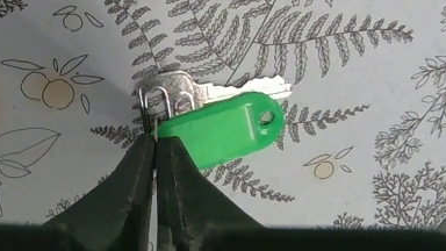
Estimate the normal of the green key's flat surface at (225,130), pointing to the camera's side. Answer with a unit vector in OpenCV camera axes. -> x=0.25, y=0.27, z=-0.93
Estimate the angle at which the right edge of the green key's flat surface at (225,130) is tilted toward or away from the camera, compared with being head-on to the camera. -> 15° away.
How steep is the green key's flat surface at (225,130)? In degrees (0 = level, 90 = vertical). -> 4°.
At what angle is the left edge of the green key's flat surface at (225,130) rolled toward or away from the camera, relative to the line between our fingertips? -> 7° toward.
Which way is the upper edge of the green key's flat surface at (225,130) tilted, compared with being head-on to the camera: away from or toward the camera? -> Toward.
